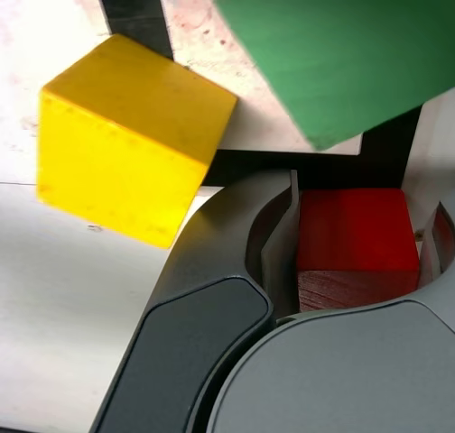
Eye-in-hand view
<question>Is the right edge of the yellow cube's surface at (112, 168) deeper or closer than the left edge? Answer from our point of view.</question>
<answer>closer</answer>
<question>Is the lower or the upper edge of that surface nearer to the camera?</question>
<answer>upper</answer>
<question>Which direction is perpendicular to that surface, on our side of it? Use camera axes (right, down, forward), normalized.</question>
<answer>[-0.24, 0.61, -0.76]</answer>
